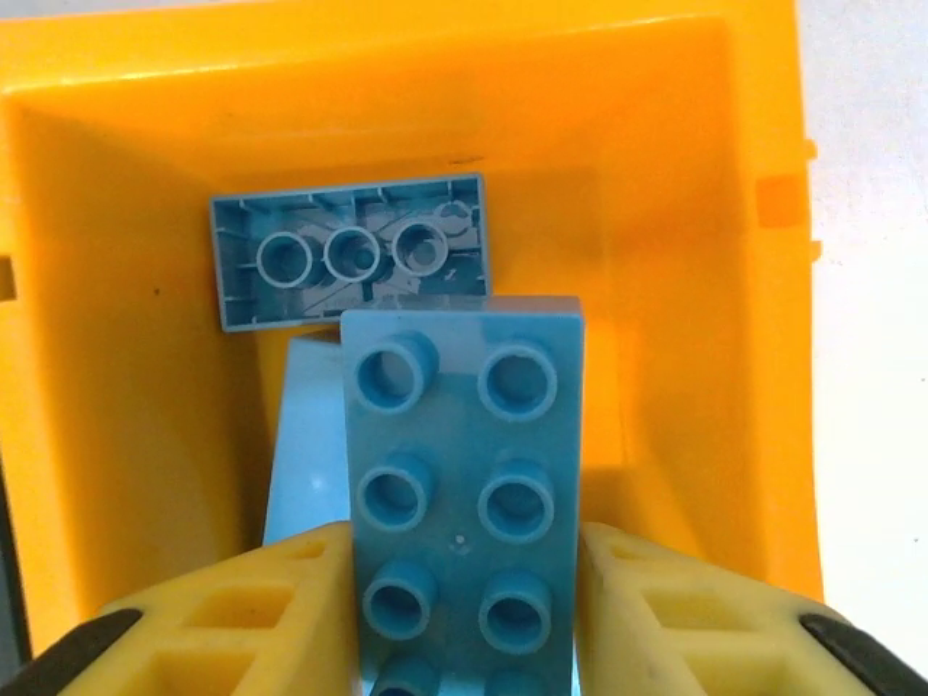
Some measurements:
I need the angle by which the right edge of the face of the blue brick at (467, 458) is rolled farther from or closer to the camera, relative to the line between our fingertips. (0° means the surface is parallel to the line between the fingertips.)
closer by 5 deg

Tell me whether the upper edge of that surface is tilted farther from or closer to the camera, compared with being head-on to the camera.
closer

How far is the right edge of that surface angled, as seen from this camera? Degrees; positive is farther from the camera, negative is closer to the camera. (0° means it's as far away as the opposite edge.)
-5

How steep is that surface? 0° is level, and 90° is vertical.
10 deg

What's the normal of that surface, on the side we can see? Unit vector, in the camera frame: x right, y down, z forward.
x=-0.09, y=0.18, z=-0.98

